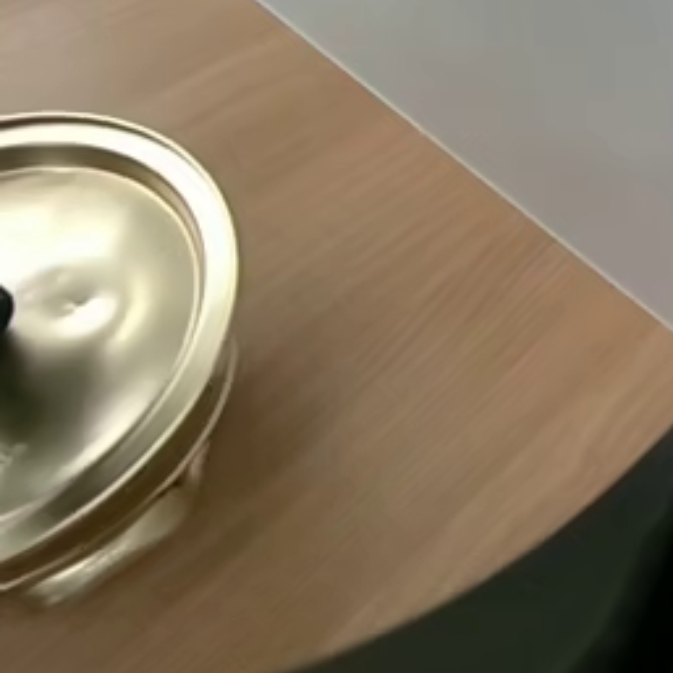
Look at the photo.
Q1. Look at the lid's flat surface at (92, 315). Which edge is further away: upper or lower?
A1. upper

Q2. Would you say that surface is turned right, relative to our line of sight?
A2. no

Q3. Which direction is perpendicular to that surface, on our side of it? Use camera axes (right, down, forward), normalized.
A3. (-0.13, -0.49, -0.86)

